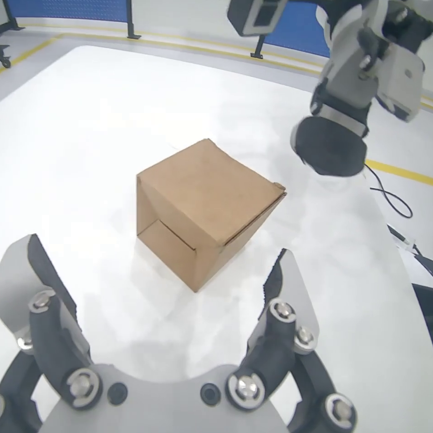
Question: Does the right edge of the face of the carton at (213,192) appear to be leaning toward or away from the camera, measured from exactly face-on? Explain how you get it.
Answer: Normal (right, down, forward): (0.27, -0.61, -0.74)
Result: away

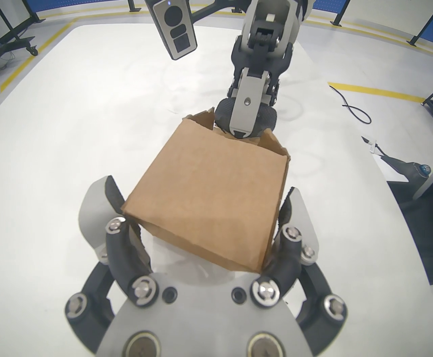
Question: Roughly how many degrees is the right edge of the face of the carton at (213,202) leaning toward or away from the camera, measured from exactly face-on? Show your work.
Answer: Normal (right, down, forward): (0.10, -0.45, -0.89)
Result: away by 5 deg

